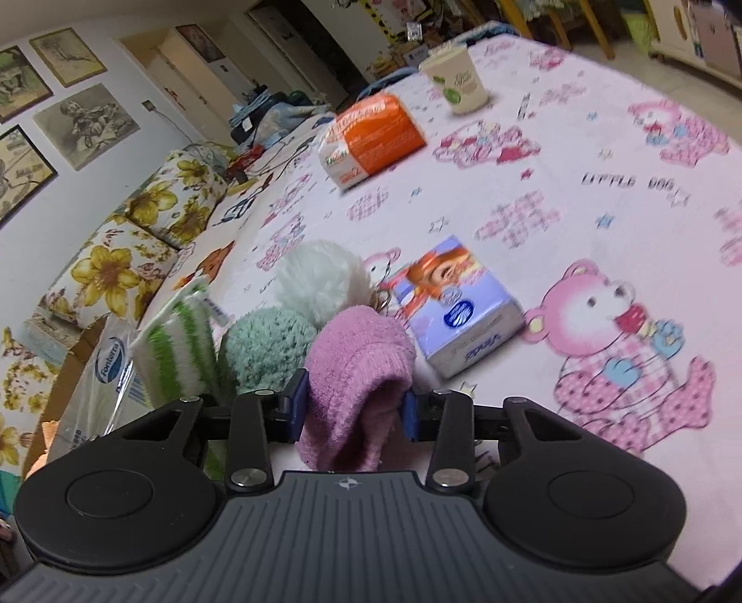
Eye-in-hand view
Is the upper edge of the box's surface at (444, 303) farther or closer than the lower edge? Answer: Farther.
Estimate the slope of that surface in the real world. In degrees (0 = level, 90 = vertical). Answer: 1°.
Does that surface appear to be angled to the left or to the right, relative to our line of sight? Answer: To the left.
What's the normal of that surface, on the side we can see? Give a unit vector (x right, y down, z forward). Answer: (-0.53, -0.60, -0.60)
